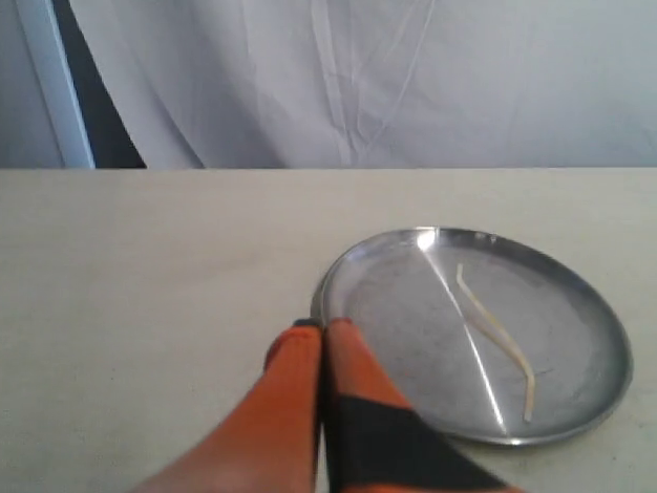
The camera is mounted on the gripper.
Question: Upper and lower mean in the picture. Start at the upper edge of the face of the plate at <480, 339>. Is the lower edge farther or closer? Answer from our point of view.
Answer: closer

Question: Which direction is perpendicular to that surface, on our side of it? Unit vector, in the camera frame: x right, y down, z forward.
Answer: x=0.01, y=-0.81, z=-0.59

